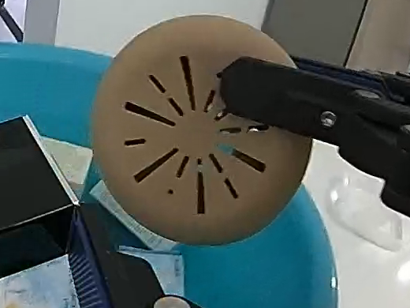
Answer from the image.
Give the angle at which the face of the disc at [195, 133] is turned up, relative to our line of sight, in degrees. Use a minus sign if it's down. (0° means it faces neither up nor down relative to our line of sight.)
-7
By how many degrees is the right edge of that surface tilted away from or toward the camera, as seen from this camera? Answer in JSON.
{"direction": "toward", "degrees": 6}
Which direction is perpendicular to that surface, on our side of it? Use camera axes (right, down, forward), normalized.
(-0.08, 0.15, -0.98)
